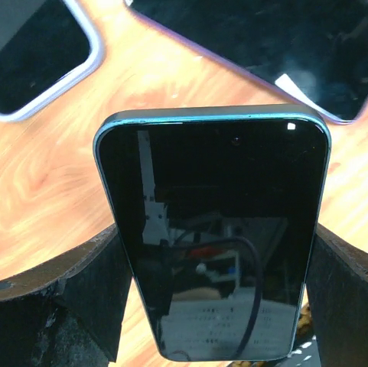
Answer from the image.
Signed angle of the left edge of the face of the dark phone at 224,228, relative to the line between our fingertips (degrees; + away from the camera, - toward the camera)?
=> 0
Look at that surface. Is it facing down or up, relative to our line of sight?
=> down
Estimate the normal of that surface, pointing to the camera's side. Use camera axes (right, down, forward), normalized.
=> x=-0.10, y=0.56, z=-0.82
